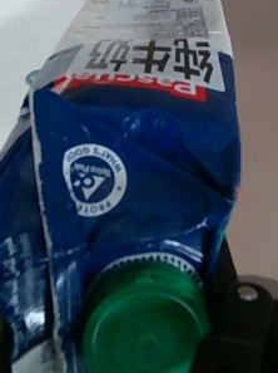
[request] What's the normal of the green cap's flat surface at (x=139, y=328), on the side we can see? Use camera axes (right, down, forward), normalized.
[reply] (0.07, 0.44, -0.89)
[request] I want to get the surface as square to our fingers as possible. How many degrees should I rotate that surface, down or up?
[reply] Turn it 7° up.
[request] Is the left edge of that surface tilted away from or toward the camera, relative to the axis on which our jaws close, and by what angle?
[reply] 6° toward.
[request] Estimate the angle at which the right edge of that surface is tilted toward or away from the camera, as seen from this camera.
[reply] 6° away.
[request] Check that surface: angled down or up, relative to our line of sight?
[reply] Down.
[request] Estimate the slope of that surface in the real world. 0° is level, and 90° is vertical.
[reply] 13°.
